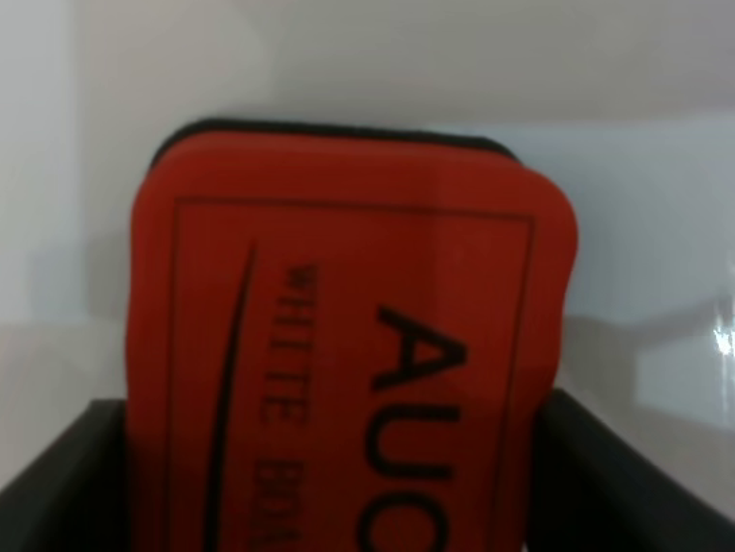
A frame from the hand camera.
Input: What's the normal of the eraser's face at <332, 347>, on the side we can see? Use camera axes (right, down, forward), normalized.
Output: [0.13, 0.24, -0.96]
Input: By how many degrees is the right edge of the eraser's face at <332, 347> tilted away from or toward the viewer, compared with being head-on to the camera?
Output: away from the viewer by 5 degrees
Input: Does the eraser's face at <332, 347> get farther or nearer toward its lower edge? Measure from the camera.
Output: farther
